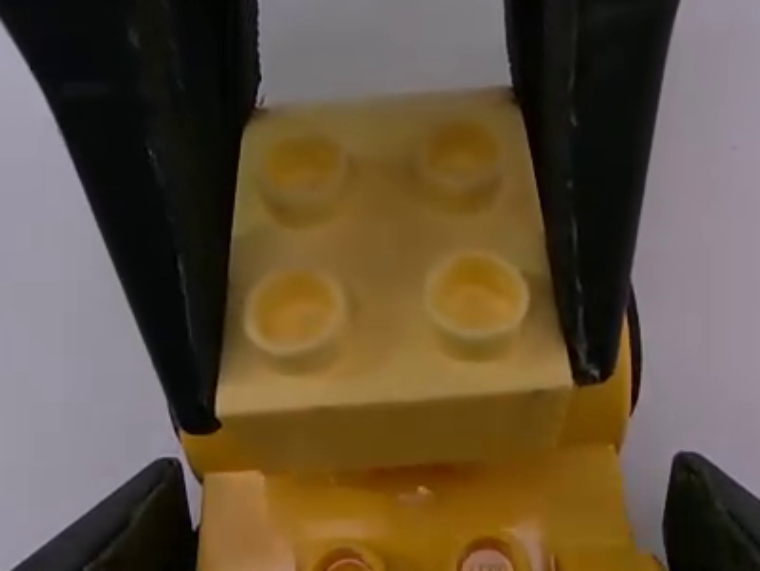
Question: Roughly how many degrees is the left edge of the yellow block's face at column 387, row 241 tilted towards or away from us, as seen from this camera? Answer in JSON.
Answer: {"direction": "away", "degrees": 4}

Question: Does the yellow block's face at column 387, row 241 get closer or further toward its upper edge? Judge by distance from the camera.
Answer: Further.

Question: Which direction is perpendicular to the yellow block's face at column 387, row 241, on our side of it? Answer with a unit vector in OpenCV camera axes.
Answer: x=-0.08, y=-0.40, z=-0.91

